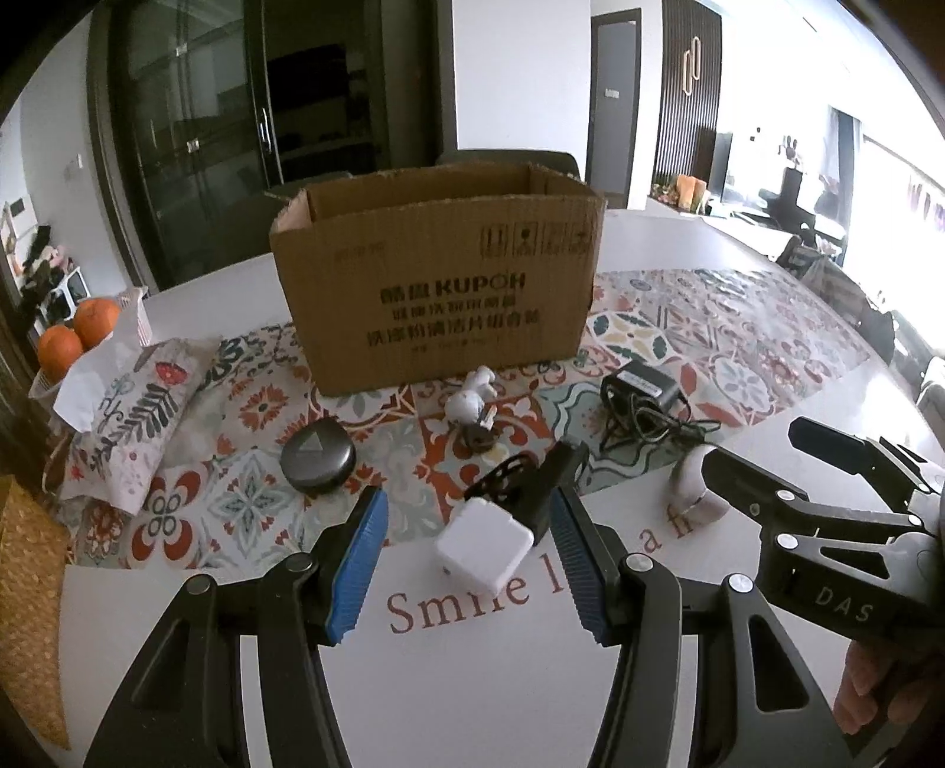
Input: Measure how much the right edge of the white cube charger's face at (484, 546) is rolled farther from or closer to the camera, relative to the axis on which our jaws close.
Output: Closer to the camera by 1 degree
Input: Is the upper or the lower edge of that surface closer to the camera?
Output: The lower edge
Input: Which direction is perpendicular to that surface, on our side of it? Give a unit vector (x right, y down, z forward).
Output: x=0.01, y=-0.70, z=-0.71
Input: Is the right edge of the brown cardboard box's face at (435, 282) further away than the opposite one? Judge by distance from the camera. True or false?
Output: True
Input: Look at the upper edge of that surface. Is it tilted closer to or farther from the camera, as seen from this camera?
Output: Closer to the camera
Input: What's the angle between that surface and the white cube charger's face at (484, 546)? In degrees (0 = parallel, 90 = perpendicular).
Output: 88 degrees
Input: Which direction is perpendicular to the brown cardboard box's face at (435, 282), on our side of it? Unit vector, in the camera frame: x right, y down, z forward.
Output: x=0.22, y=0.68, z=-0.71
